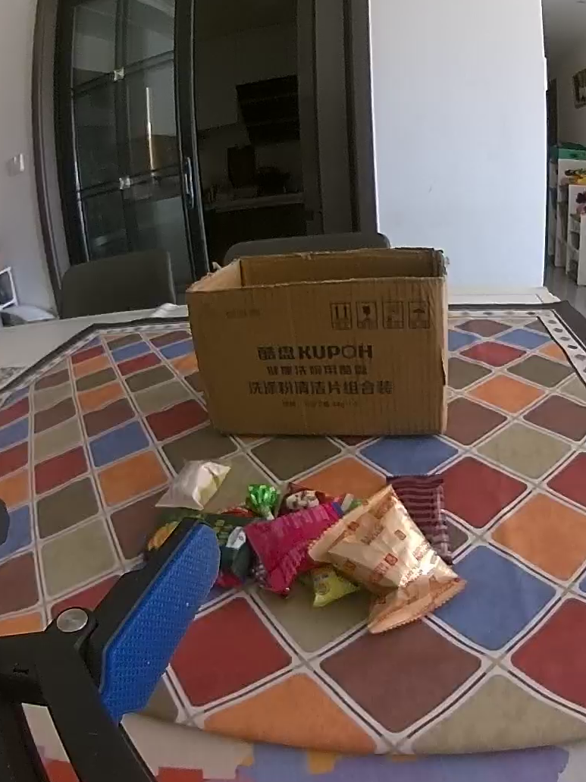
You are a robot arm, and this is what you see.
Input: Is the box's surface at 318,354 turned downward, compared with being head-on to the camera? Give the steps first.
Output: Normal (right, down, forward): [-0.25, 0.47, -0.84]
Result: Yep.
